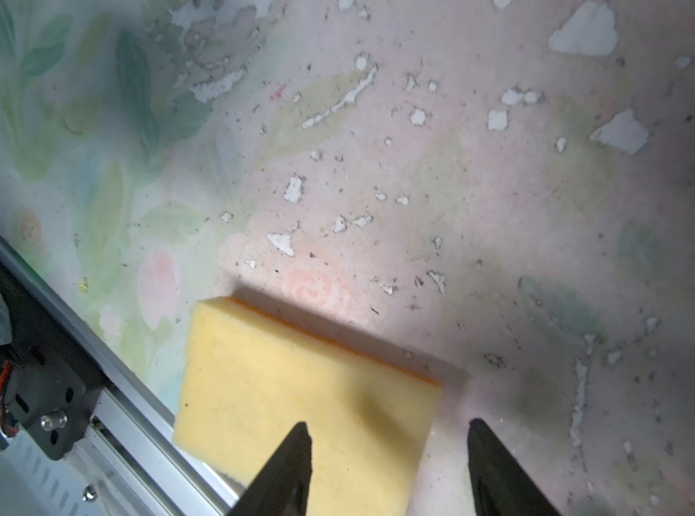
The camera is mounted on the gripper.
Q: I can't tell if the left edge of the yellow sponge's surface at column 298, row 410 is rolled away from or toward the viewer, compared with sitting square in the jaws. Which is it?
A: away
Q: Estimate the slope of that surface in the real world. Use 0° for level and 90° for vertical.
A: 2°
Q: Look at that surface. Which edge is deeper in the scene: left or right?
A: left
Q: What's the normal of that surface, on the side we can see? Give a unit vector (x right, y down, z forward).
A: (-0.36, 0.04, -0.93)
